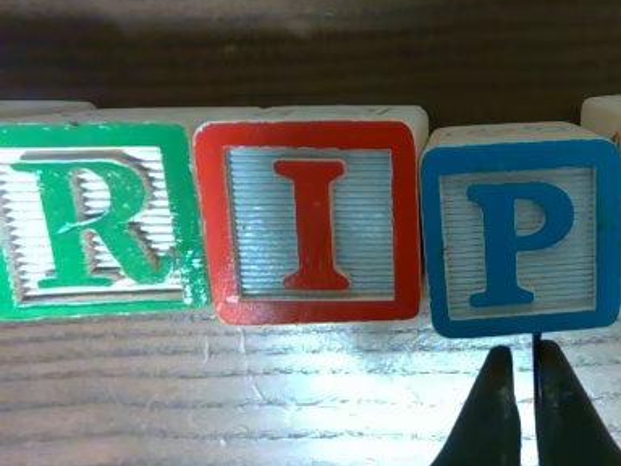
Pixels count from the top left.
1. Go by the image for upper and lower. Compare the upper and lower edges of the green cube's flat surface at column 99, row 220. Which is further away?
the lower edge
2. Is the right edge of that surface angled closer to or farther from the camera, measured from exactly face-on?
closer to the camera
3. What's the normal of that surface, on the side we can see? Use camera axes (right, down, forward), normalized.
x=-0.26, y=0.28, z=-0.92
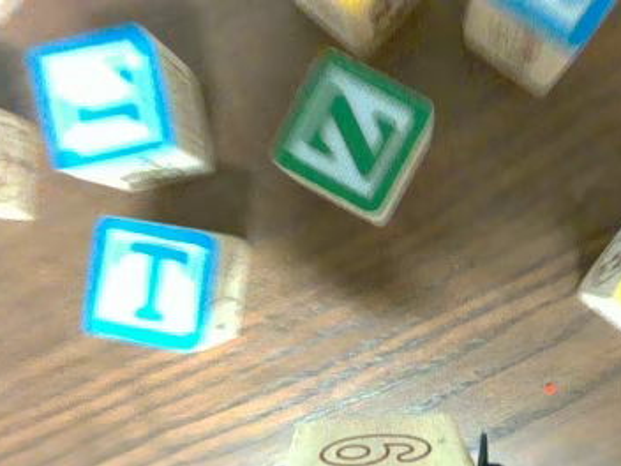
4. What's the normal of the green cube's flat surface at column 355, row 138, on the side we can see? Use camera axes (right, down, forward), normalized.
x=-0.17, y=-0.05, z=-0.98
